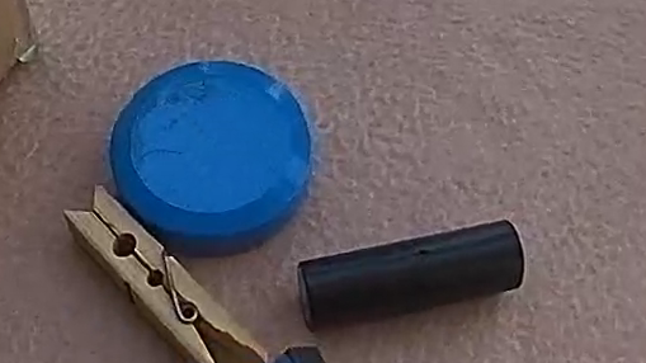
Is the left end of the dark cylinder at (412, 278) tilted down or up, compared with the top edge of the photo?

down

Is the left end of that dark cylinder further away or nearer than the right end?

nearer

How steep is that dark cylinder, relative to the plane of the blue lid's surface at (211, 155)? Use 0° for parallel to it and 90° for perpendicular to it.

0°

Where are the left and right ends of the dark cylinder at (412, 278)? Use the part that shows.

(299, 298) and (523, 255)

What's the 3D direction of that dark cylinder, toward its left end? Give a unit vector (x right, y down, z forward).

(-0.97, 0.16, -0.17)

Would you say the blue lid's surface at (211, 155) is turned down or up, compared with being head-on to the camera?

up

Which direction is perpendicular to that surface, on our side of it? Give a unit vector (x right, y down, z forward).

(0.08, -0.45, -0.89)

